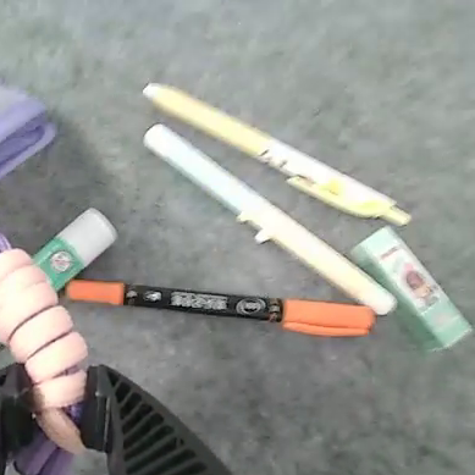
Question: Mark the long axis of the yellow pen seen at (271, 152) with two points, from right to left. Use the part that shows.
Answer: (405, 226) and (147, 84)

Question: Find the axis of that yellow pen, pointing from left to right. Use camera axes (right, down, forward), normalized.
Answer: [0.85, 0.53, -0.05]

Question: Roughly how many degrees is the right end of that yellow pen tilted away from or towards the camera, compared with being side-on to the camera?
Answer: 5° towards

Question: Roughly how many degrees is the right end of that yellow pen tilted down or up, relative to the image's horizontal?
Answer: 29° down

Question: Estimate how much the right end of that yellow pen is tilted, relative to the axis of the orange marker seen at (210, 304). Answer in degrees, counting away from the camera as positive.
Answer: -18

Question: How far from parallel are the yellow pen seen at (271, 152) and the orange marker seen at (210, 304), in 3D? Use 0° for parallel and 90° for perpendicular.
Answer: 28°

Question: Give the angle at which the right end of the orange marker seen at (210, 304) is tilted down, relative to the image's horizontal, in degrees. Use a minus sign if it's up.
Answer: 7

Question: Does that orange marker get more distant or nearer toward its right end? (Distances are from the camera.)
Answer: more distant

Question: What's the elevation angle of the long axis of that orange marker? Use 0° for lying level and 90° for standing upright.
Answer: 1°

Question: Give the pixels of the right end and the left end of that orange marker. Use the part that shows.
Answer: (373, 324) and (66, 286)

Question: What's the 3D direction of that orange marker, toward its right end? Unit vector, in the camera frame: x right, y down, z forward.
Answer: [0.97, 0.13, 0.20]

